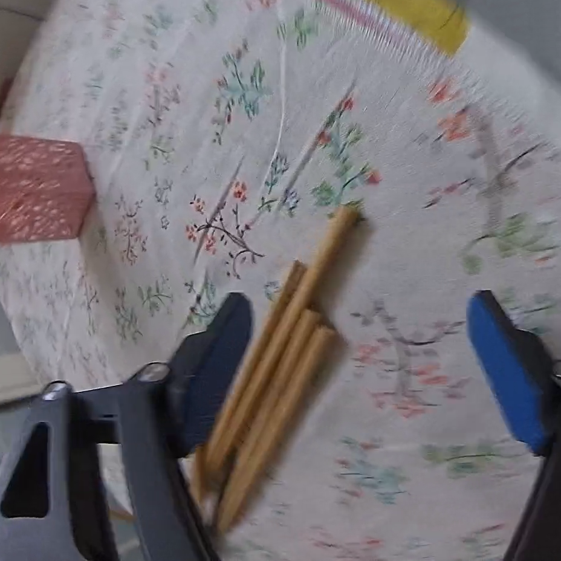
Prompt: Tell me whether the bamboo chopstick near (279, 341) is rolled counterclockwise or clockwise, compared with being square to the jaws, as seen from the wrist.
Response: Clockwise

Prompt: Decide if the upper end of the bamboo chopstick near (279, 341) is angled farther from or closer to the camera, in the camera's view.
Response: Closer to the camera

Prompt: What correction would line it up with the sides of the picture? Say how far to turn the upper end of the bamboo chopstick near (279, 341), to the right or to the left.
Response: Turn it to the left by 27 degrees

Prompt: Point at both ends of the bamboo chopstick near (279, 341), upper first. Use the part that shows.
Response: (349, 204) and (212, 475)

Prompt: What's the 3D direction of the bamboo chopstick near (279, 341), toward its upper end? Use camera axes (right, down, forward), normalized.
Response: (0.38, -0.79, -0.48)

